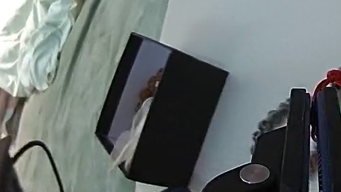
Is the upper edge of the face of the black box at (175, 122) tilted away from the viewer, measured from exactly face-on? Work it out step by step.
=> Normal (right, down, forward): (0.42, 0.25, -0.87)
Result: No
